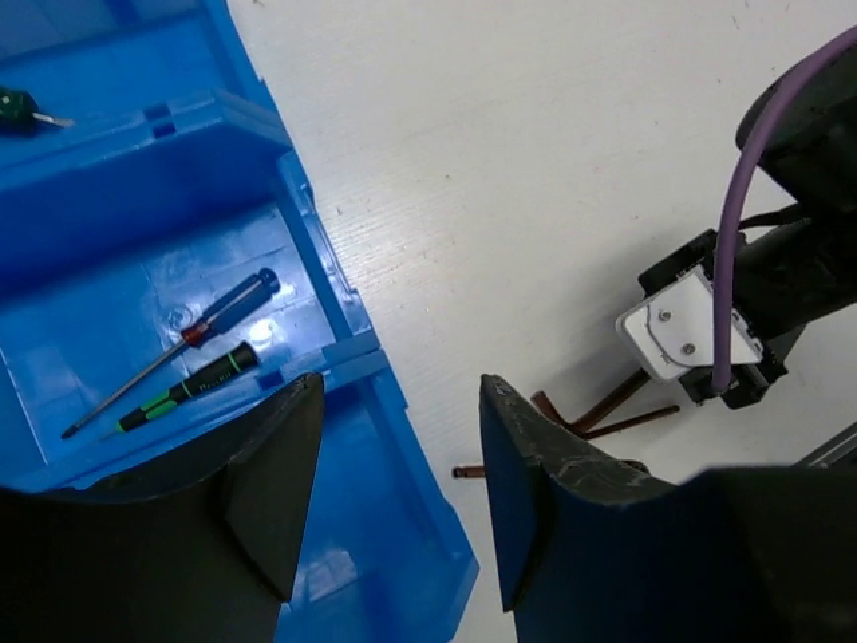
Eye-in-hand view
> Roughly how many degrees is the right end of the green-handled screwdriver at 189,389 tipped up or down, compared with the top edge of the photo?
Up by 30°.
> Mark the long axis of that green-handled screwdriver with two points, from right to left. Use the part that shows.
254,351 and 117,430
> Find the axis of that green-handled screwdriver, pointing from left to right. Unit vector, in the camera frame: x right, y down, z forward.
(0.84, -0.50, 0.21)
